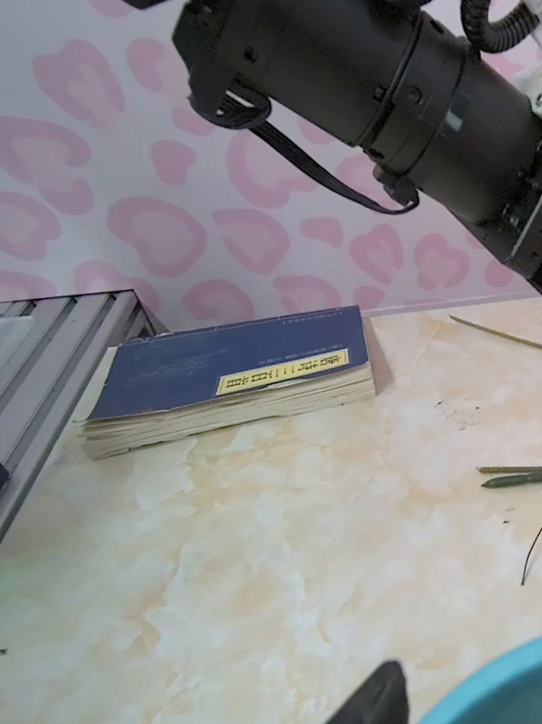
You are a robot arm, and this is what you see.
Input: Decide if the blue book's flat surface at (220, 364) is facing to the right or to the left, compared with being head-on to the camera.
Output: Left.
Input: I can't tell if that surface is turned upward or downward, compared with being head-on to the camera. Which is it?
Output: Up.
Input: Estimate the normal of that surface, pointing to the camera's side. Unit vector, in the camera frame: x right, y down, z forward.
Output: [-0.28, -0.84, -0.46]
